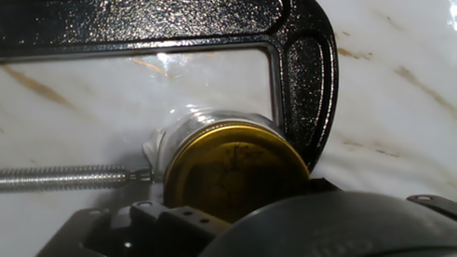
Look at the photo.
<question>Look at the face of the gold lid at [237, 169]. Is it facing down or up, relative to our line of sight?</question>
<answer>Down</answer>
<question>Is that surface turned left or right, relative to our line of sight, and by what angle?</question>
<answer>12° right</answer>
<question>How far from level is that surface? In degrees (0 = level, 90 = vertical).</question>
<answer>3°</answer>
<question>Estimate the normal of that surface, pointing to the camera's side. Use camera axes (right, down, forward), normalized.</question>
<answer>(0.19, 0.13, -0.97)</answer>
